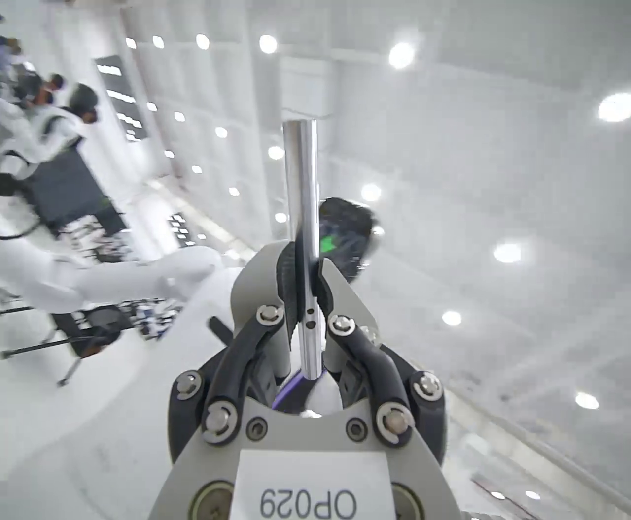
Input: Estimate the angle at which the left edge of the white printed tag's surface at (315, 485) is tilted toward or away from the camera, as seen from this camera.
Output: 3° toward the camera.
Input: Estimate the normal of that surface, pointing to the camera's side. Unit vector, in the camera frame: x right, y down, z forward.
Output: (0.04, -0.80, -0.60)
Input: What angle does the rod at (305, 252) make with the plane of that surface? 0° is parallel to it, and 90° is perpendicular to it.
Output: 72°.
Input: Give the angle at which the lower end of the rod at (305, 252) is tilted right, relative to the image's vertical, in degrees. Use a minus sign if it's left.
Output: 3
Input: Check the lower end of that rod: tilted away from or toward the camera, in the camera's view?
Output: Away from the camera.
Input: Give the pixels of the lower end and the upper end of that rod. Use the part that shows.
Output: (311, 379) and (299, 119)
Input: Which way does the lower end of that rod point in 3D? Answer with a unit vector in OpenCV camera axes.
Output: (0.03, 0.94, 0.33)
